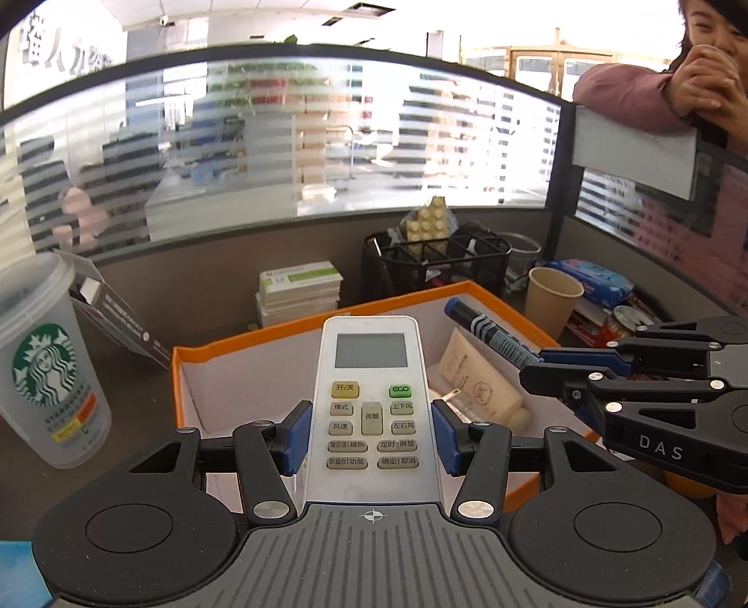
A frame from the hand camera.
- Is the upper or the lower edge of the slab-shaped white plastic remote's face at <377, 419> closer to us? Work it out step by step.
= Normal (right, down, forward): [0.00, -0.79, -0.61]
Result: lower
